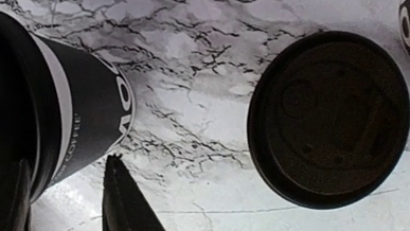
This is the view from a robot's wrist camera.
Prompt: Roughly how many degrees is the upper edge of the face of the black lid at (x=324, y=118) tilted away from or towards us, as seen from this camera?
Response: 3 deg away

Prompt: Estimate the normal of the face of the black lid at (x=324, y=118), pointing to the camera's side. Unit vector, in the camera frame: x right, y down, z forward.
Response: [-0.13, -0.07, -0.99]

